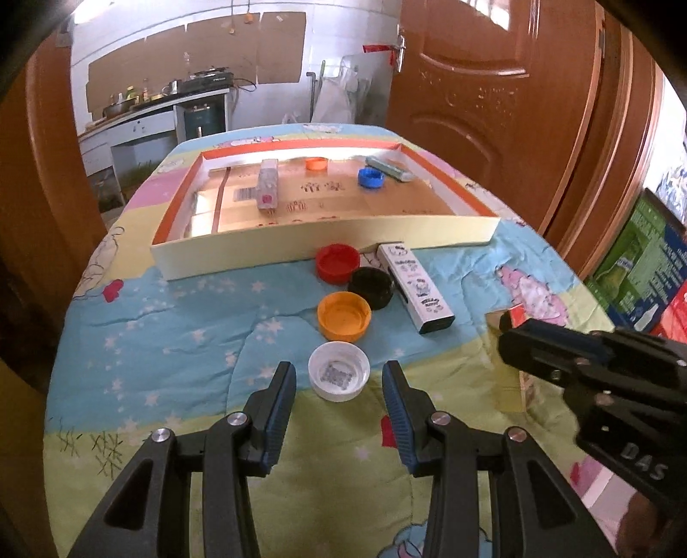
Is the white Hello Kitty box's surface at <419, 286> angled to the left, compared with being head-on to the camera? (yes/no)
no
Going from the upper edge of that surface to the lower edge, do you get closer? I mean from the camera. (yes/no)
yes
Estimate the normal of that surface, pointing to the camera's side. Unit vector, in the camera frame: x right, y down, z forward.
(0.10, -0.72, -0.68)
